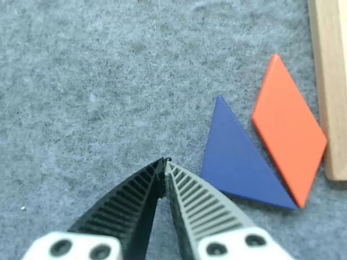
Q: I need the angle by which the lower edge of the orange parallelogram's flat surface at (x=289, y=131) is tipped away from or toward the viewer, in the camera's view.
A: toward by 3 deg
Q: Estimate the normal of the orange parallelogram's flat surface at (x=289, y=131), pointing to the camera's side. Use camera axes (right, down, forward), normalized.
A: [-0.15, -0.06, -0.99]
